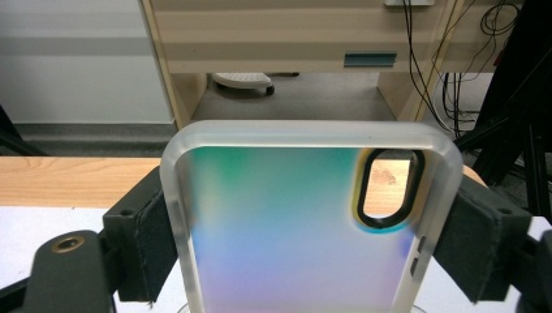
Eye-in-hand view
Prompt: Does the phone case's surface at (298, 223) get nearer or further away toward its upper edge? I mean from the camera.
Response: Nearer.

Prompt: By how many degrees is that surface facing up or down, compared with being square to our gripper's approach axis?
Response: 8 deg down.

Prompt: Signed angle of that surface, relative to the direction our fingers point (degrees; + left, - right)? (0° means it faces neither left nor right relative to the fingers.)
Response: -2

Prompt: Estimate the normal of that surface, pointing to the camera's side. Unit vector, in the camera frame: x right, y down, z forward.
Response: x=0.05, y=0.44, z=-0.89

